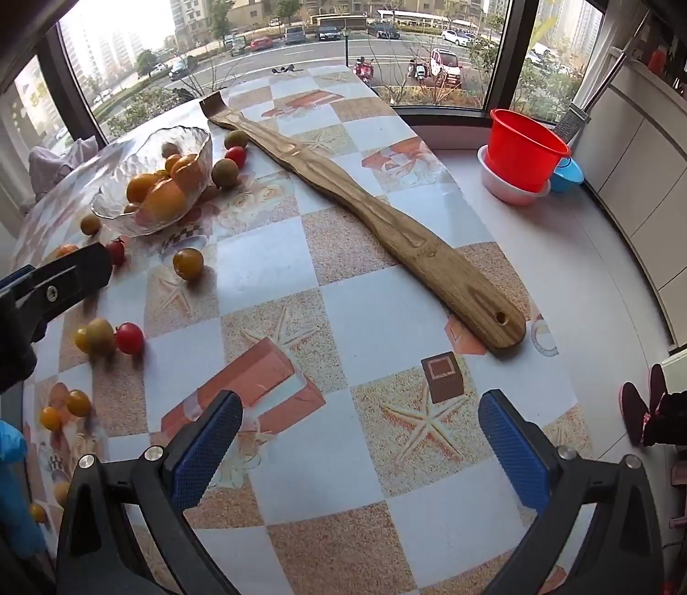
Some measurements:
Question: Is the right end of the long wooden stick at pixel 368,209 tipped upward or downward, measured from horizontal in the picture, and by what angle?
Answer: Downward by 37 degrees

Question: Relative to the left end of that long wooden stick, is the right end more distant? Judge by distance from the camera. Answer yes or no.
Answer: No

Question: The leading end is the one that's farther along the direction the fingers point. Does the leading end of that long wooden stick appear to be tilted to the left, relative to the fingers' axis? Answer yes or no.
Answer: Yes

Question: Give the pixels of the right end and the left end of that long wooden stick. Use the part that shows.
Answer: 518,343 and 200,102

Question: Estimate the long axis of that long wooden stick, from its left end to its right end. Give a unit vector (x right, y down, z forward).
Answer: x=0.64, y=0.66, z=-0.39

